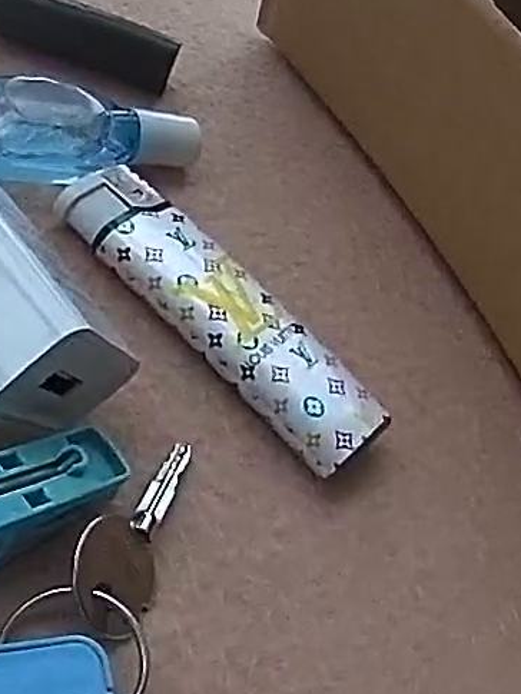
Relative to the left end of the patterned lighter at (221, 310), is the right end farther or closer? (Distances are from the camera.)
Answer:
Closer.
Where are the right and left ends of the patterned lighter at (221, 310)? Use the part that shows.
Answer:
(357, 454) and (75, 174)
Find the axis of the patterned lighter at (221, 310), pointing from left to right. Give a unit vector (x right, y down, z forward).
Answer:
(0.70, 0.69, -0.19)
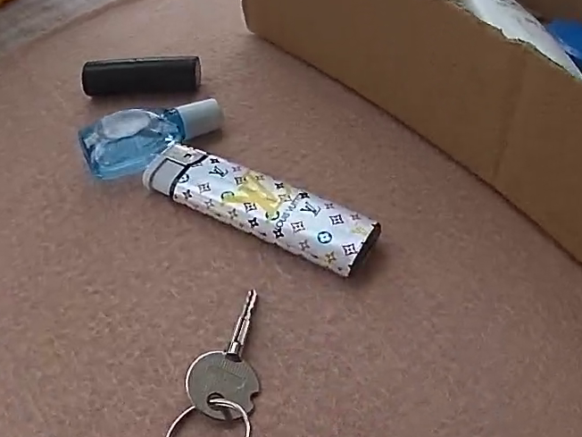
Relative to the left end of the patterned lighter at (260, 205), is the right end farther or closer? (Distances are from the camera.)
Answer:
Closer.
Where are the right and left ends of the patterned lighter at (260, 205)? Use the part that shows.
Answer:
(368, 257) and (150, 157)
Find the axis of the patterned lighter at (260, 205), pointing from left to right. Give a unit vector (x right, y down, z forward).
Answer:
(0.85, 0.40, -0.35)
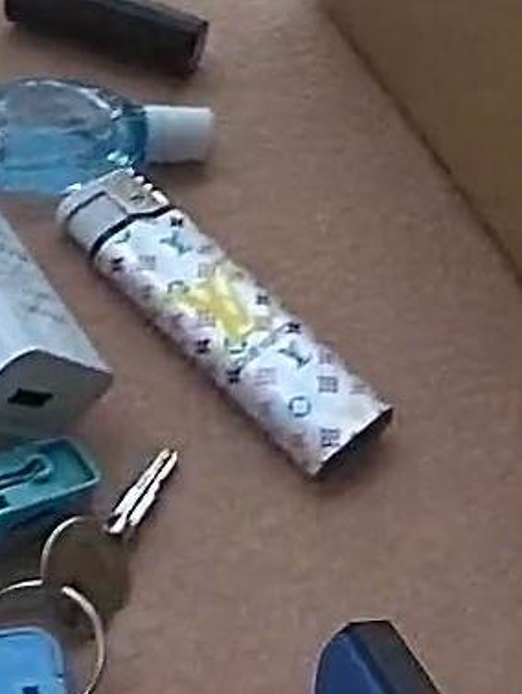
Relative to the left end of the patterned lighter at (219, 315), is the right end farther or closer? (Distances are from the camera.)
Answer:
Closer.
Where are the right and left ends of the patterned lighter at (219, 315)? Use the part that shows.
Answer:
(358, 452) and (78, 180)
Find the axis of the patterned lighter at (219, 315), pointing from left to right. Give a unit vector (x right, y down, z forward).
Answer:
(0.68, 0.66, -0.31)
